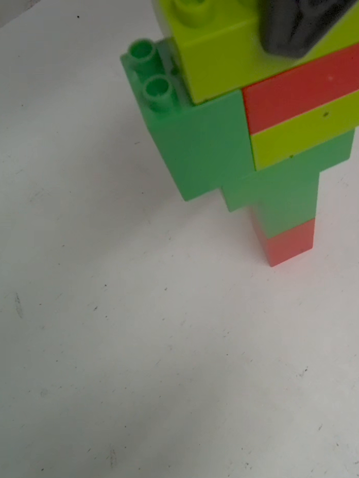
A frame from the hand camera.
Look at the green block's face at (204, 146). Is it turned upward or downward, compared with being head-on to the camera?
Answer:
down
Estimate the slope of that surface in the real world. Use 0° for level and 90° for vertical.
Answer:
87°
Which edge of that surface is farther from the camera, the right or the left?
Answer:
right
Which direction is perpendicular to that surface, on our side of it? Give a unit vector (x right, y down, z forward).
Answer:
x=0.28, y=0.76, z=-0.58
